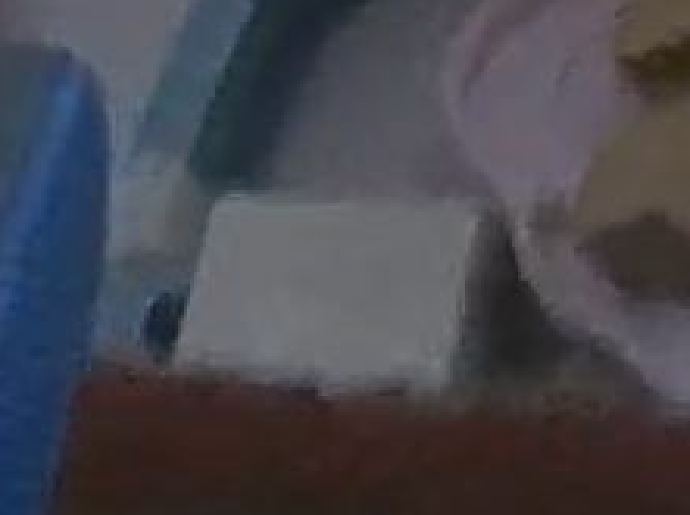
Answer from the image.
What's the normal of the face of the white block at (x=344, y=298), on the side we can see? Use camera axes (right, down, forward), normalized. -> x=-0.34, y=-0.45, z=-0.83
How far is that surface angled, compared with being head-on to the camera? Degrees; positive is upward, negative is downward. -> 27
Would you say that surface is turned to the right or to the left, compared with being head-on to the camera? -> Left
